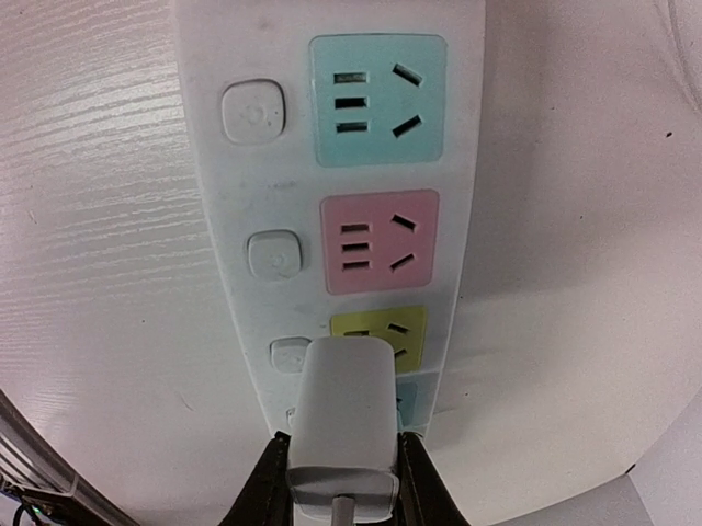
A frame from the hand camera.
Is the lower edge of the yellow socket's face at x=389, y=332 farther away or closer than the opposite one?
farther away

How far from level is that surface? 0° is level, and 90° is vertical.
1 deg

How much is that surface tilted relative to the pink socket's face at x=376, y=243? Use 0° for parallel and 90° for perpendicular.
1 deg

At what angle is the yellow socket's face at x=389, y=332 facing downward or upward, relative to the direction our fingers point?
6 deg downward

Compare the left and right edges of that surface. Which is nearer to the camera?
the left edge

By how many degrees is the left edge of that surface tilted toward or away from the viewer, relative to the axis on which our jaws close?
7 deg toward the viewer

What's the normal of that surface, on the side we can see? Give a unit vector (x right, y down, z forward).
x=0.15, y=0.52, z=-0.84

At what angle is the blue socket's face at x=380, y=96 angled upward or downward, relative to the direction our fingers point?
7 deg downward

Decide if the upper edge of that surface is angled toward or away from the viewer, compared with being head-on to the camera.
toward the viewer

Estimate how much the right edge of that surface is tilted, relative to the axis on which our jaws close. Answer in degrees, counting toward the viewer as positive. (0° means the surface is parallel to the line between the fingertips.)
-6

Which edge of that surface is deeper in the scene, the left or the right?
the right edge

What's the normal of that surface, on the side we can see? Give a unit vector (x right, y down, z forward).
x=0.14, y=0.54, z=-0.83

